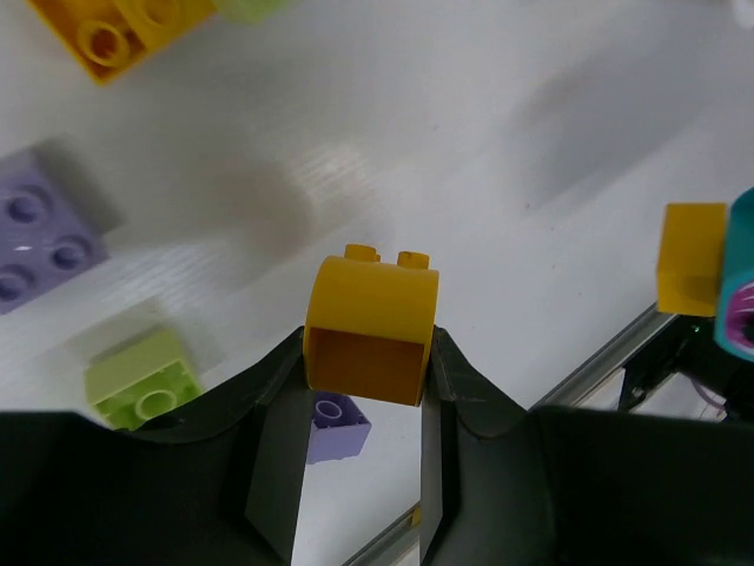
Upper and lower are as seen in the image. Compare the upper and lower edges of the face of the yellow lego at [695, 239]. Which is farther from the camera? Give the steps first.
Normal (right, down, forward): x=-0.52, y=-0.47, z=-0.71
Result: Upper
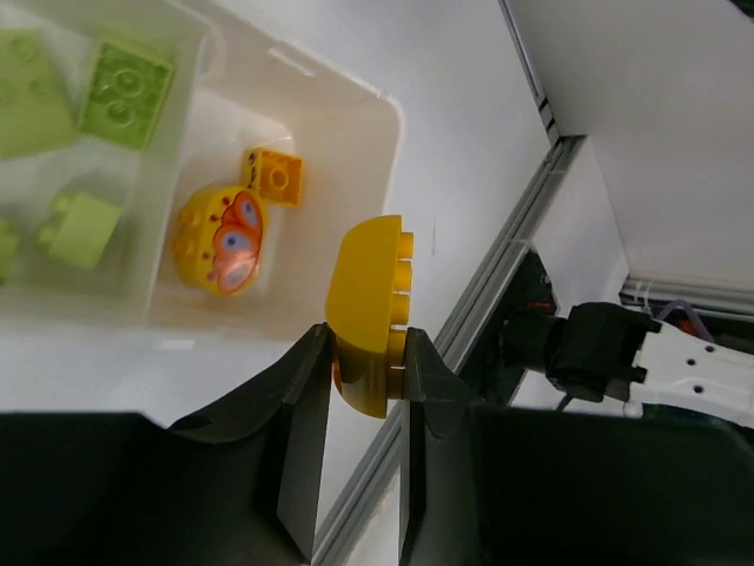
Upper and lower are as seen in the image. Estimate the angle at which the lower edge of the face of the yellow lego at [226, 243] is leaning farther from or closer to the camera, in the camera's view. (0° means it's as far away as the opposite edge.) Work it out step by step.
Normal (right, down, forward): x=0.66, y=0.12, z=-0.74
Result: Farther by 3 degrees
